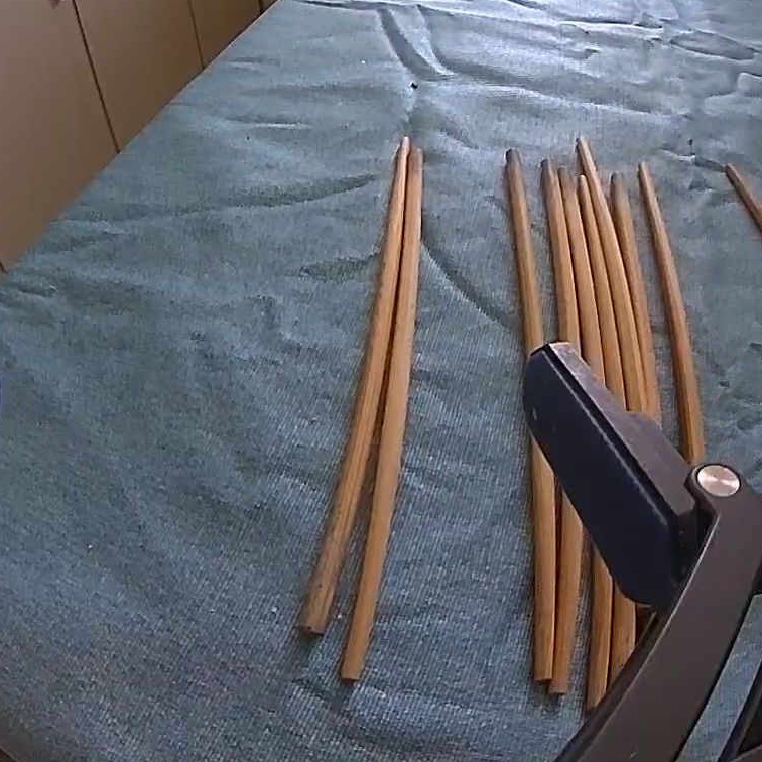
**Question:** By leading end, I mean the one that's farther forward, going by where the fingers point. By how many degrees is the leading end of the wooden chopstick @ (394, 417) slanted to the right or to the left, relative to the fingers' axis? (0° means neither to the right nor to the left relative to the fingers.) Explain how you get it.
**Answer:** Ends: upper (417, 146); lower (350, 681)
Axis, lower to upper (right, down, forward): x=0.10, y=-0.83, z=0.54
Fingers: x=-0.18, y=-0.57, z=0.80
Result: Right by 15°.

